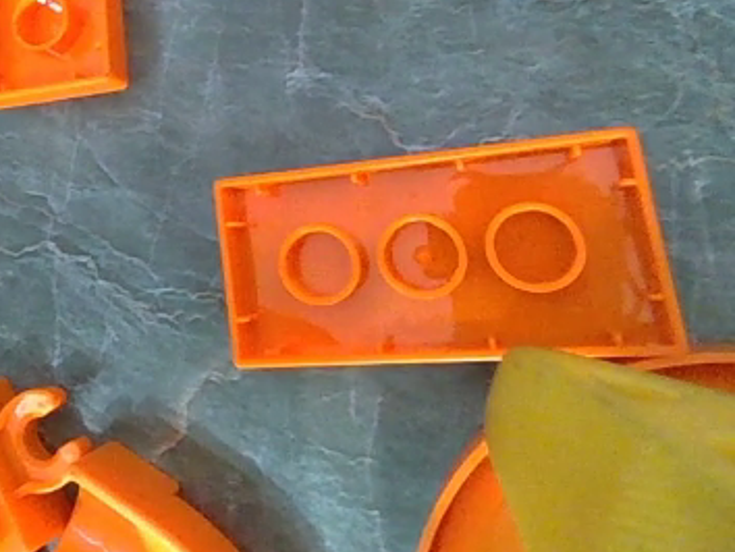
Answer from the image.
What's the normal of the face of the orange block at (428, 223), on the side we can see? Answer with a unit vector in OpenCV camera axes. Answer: [-0.13, 0.05, -0.99]
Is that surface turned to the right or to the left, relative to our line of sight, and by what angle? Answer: 3° to the left.
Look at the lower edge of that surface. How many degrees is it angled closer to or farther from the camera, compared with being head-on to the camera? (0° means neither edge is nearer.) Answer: 0°.
